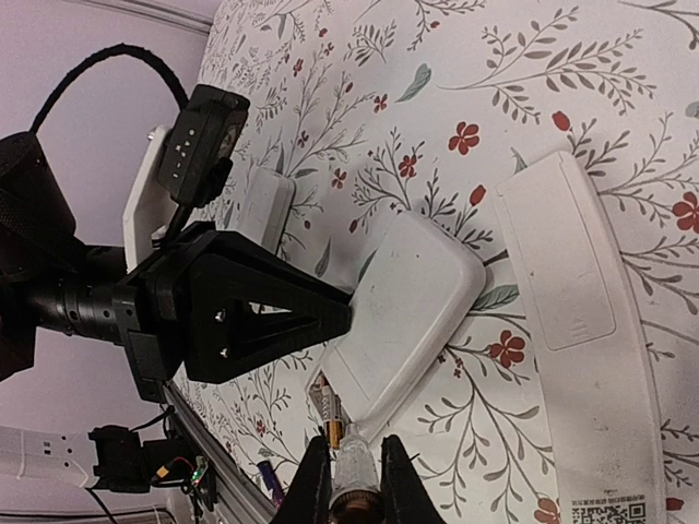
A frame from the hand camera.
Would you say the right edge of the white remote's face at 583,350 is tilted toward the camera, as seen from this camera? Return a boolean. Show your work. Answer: Normal (right, down, forward): [-0.78, -0.06, -0.62]
Result: True
